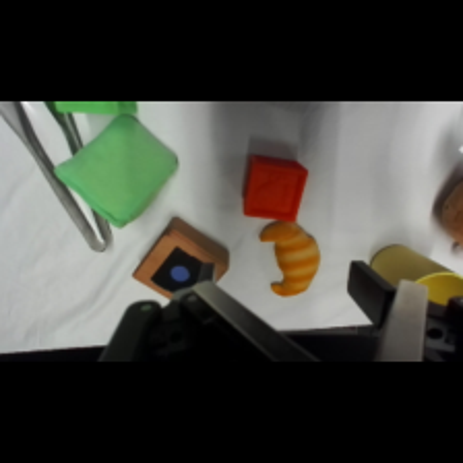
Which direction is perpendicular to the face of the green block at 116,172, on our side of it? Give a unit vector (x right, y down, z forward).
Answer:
x=0.36, y=-0.15, z=-0.92
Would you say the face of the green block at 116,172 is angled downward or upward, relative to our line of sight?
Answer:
Upward.
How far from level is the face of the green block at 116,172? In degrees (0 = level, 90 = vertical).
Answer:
38°.
